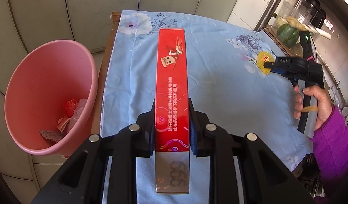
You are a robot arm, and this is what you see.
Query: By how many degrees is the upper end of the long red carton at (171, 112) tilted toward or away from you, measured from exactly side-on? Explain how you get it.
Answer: Ends: upper (170, 28); lower (173, 194)
Axis, lower to upper (right, down, forward): x=-0.02, y=-0.99, z=0.15
Result: Away from me by 6 degrees.
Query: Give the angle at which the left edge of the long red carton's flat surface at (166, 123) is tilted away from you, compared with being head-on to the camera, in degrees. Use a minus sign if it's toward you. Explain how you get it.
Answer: Normal (right, down, forward): x=0.08, y=-0.14, z=-0.99
Result: -2
